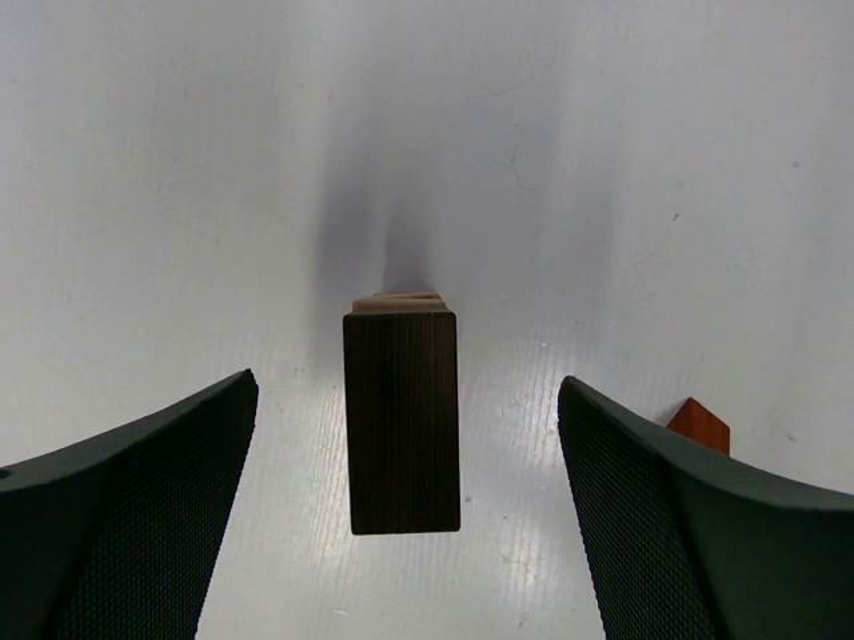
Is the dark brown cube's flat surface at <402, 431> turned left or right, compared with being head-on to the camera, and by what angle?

0°

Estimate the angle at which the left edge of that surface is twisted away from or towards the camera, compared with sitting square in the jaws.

3° towards

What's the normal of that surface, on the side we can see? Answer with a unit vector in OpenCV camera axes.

x=0.04, y=0.05, z=-1.00

